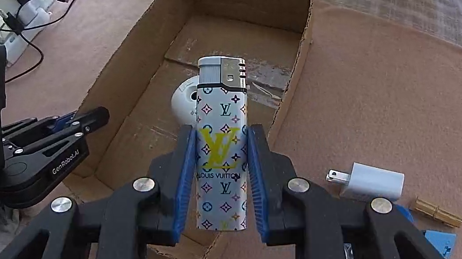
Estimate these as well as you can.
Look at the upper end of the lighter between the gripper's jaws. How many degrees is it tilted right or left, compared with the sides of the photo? 0 degrees
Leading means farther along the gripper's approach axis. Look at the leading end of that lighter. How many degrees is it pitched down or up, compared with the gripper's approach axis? 61 degrees up
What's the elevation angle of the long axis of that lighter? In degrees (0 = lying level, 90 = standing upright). 21 degrees
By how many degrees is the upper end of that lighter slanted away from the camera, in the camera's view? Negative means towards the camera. -3
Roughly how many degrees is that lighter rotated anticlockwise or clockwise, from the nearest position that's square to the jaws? 0 degrees
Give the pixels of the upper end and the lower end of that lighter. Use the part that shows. <222, 56> and <222, 230>
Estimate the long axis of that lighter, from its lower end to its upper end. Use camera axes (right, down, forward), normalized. x=-0.01, y=-1.00, z=0.01
